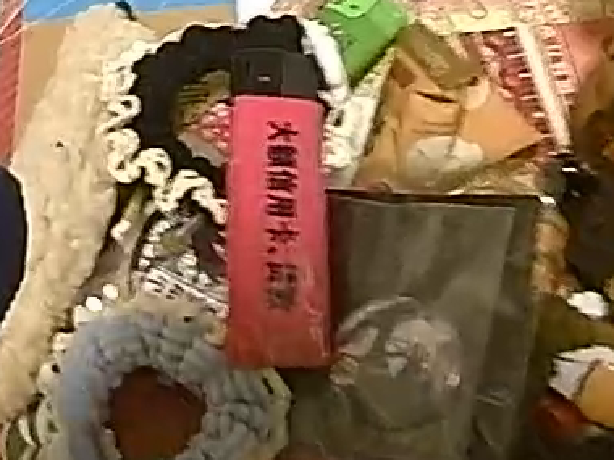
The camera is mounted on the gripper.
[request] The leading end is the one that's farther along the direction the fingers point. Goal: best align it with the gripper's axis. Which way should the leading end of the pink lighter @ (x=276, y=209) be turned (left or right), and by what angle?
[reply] turn it 2 degrees right
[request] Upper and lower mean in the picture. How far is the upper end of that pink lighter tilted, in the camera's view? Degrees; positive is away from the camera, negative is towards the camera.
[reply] 21
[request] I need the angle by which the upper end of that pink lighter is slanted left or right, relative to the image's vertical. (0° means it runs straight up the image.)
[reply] 0 degrees
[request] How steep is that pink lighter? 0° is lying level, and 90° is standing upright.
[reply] 0 degrees
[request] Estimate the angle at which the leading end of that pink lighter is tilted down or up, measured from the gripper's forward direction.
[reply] 36 degrees up
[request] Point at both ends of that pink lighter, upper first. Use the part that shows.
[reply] (x=277, y=50) and (x=277, y=367)
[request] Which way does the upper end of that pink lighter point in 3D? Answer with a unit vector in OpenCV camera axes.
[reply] (-0.01, -0.94, 0.33)
